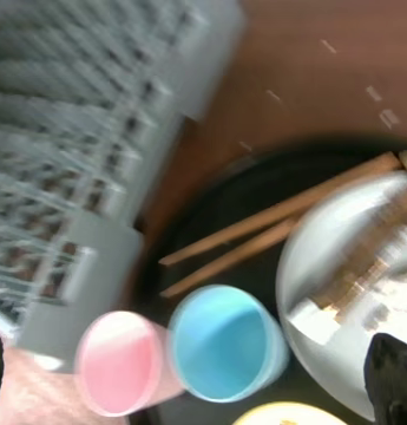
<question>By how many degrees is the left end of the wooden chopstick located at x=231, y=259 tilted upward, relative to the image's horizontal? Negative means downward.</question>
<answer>-29</answer>
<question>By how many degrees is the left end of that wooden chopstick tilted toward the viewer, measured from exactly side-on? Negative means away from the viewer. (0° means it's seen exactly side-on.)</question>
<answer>-14</answer>
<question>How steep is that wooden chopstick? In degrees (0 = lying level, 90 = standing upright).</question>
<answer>1°</answer>
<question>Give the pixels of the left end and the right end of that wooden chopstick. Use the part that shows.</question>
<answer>x=162, y=297 and x=301, y=220</answer>
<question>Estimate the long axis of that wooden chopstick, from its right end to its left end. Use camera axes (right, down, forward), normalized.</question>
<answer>x=-0.83, y=0.50, z=0.23</answer>
